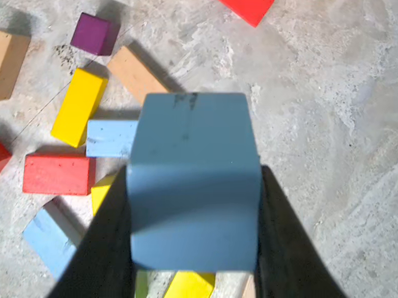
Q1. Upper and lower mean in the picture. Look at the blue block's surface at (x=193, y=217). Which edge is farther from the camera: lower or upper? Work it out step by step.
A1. Normal (right, down, forward): [0.01, 0.46, -0.89]
Result: lower

